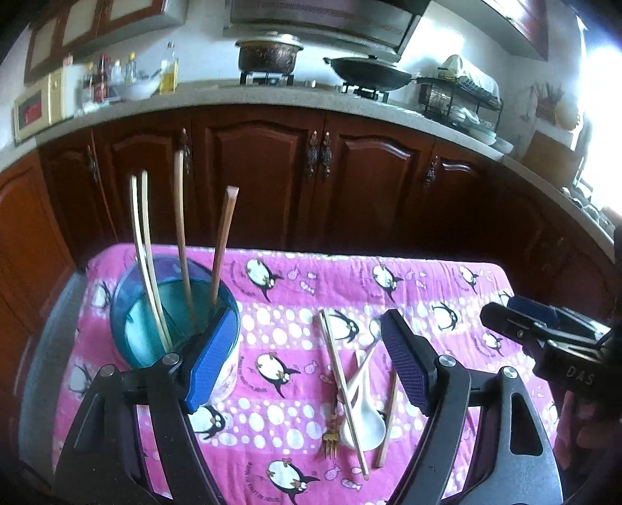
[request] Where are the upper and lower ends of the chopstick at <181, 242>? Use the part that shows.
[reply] <179, 150> and <195, 333>
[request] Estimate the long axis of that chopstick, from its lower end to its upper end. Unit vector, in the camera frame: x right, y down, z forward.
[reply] (0.05, -0.95, -0.29)
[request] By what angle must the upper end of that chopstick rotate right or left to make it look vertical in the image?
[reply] Turn it 5° right.
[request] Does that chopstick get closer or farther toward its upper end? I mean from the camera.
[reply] Closer.
